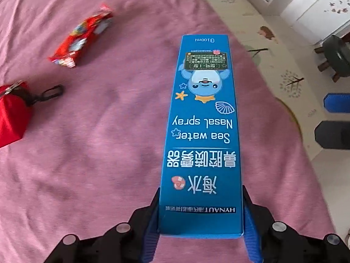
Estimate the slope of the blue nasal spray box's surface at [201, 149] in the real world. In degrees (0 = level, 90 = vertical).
22°
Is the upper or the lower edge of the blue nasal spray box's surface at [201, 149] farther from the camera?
upper
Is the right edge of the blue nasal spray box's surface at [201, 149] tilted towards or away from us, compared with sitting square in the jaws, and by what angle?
towards by 2°
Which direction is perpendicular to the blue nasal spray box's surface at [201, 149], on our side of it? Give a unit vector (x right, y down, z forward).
x=-0.14, y=-0.50, z=-0.86
